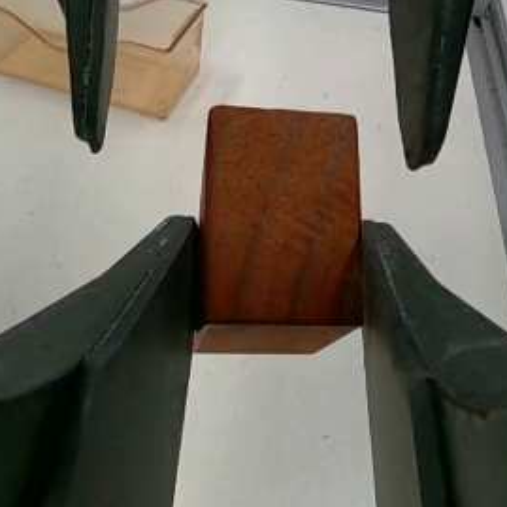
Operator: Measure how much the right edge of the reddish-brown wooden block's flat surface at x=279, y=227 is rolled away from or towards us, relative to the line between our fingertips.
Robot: away from us by 8 degrees
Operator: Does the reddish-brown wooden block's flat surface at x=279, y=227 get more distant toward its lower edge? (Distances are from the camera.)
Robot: no
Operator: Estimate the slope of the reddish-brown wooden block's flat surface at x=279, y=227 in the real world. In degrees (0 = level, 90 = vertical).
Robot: 27 degrees
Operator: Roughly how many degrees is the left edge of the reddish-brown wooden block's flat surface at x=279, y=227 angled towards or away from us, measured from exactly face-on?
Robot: towards us by 6 degrees
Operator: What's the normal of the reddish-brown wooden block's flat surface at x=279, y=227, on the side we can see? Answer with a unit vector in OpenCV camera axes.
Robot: [0.07, -0.24, -0.97]
